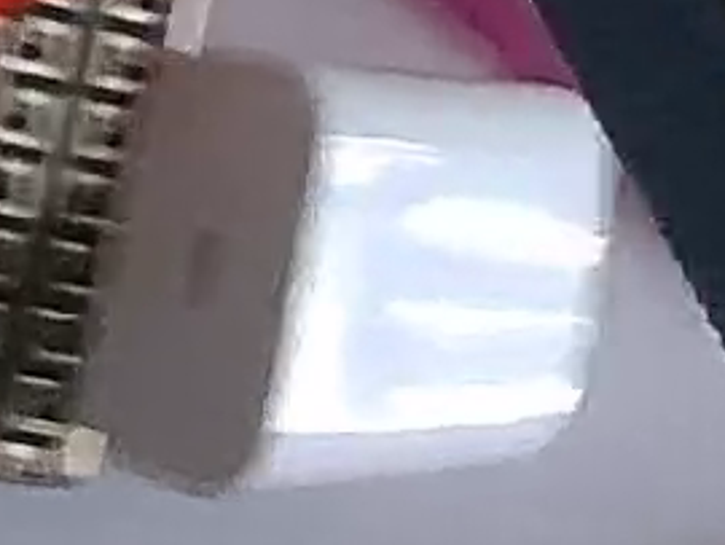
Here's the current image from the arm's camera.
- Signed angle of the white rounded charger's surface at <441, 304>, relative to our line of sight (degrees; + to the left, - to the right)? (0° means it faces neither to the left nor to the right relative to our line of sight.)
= -47
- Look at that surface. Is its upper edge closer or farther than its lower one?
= Closer.
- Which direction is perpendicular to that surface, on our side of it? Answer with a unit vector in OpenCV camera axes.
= x=0.69, y=0.18, z=-0.70
